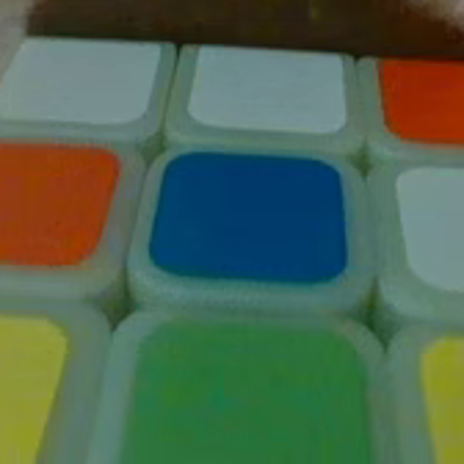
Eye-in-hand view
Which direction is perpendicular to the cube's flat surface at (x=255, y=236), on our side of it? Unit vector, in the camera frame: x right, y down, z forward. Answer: [0.03, -0.72, -0.70]
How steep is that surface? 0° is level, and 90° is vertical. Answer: 88 deg
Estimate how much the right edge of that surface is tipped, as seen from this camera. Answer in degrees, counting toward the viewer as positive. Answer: -3
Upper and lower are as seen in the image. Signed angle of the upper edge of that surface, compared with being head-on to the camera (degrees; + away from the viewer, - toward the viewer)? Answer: 46
